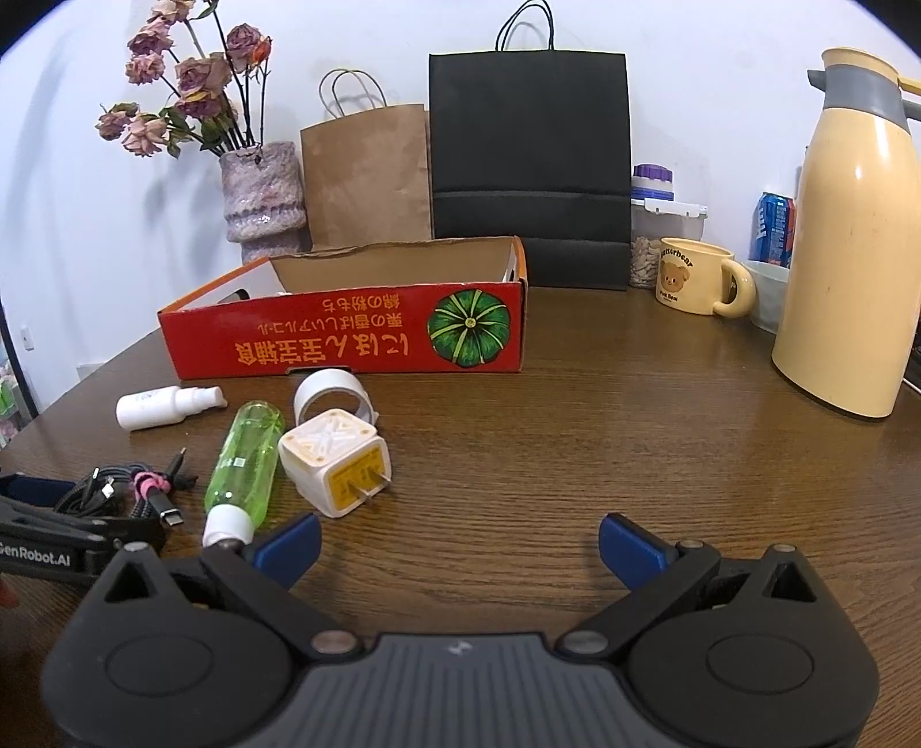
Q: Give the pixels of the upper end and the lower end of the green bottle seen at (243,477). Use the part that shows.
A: (267,402) and (223,553)
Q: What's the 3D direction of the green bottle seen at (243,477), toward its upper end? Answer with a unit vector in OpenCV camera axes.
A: [-0.18, -0.48, 0.86]
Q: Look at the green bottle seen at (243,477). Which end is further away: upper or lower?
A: Upper
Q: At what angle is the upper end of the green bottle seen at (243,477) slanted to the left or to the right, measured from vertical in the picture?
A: Right by 16 deg
